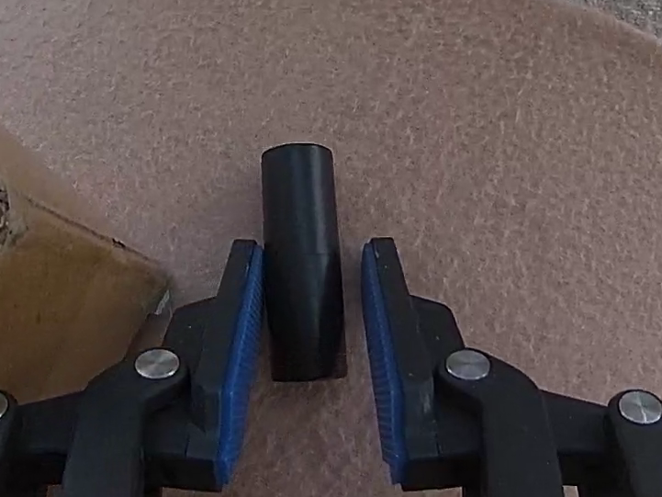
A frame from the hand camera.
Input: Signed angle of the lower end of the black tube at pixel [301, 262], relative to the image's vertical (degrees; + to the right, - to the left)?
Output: 5
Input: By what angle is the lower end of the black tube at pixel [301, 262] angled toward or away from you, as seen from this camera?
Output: 2 degrees toward.
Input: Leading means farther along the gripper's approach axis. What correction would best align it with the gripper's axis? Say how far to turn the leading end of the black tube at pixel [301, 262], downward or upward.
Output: Turn it 58 degrees down.
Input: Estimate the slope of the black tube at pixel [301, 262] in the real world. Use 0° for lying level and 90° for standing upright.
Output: 7 degrees.
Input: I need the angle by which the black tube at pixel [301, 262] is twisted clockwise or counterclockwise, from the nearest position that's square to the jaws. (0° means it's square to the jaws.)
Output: 6 degrees CCW.
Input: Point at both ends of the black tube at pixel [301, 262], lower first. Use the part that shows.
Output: [311, 381] and [292, 142]
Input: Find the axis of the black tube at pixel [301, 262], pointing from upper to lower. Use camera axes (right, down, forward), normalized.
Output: [0.09, 0.99, -0.05]
